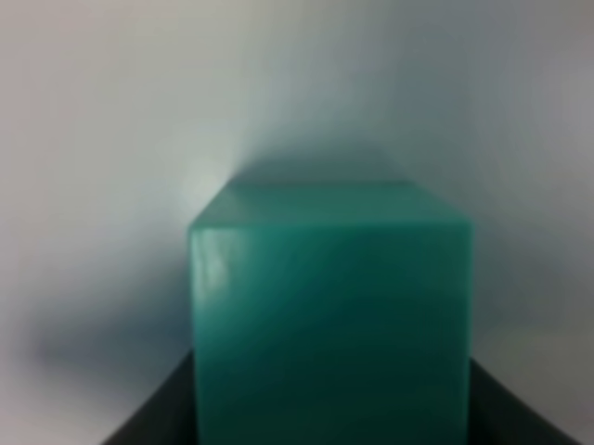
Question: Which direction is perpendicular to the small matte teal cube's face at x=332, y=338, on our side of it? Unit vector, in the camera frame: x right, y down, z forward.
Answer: [0.03, 0.20, -0.98]

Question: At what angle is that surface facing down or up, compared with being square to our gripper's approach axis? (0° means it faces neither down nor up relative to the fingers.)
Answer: 10 degrees up

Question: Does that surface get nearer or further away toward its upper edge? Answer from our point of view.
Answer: nearer

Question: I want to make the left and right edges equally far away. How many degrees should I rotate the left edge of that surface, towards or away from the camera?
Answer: turn it 5 degrees away from the camera

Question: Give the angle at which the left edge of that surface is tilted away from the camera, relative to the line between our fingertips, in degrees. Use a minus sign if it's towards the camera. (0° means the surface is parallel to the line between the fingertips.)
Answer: -1

